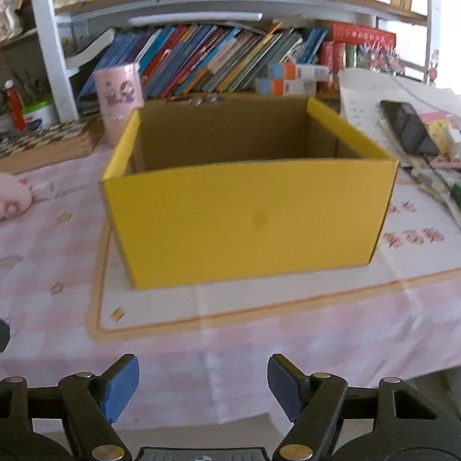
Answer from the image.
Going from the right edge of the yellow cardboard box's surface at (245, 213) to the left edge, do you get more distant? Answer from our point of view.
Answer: No.
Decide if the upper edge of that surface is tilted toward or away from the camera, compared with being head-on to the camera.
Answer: Toward.
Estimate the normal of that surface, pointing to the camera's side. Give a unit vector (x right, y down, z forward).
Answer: (0.14, 0.60, -0.79)
